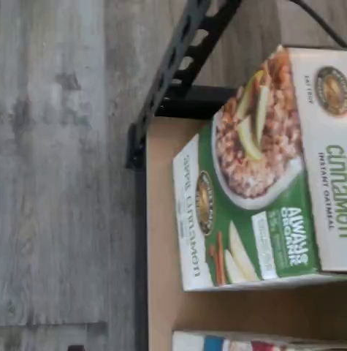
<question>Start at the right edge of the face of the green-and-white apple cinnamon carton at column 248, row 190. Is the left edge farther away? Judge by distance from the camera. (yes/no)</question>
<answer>Yes</answer>
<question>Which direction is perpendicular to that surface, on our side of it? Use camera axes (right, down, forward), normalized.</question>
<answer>(-0.95, -0.02, -0.32)</answer>
